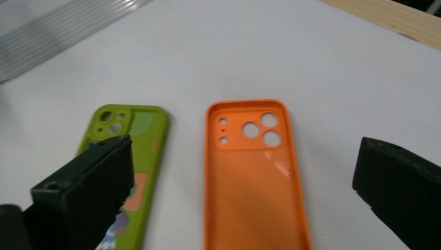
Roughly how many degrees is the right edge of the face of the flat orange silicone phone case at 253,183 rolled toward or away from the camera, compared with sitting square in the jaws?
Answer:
6 degrees toward the camera
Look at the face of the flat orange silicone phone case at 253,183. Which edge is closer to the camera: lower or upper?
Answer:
The lower edge
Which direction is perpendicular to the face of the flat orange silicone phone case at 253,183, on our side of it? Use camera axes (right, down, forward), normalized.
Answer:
(-0.10, -0.48, -0.87)
